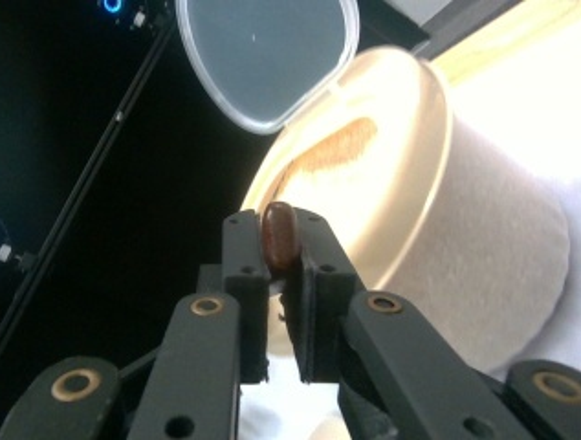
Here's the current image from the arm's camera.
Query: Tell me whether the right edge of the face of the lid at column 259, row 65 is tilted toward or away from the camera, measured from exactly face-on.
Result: Toward
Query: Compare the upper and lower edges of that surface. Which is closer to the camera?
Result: Upper
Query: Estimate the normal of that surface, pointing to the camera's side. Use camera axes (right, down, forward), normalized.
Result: (-0.59, 0.64, -0.49)
